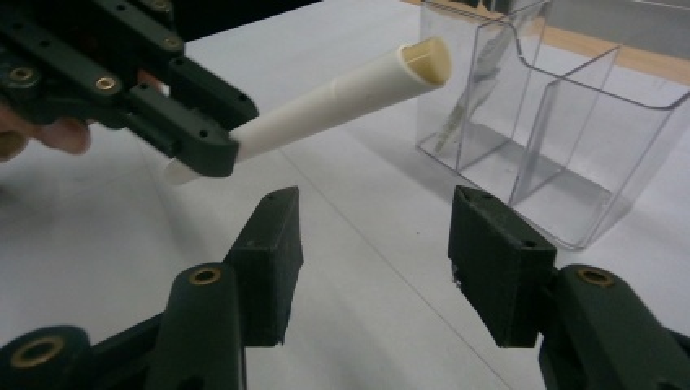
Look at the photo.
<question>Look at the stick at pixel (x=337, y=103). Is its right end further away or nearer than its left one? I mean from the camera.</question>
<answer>nearer</answer>
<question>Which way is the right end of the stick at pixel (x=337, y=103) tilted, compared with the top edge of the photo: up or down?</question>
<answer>up</answer>
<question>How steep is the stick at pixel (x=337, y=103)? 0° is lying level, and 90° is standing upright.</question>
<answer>27 degrees</answer>
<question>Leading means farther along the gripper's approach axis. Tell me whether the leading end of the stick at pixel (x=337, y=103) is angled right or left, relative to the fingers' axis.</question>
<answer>left</answer>
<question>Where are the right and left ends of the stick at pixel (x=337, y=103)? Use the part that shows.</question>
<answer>(x=449, y=55) and (x=230, y=148)</answer>
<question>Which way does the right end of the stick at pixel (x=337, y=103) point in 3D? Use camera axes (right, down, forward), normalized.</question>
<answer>(0.81, -0.20, -0.56)</answer>
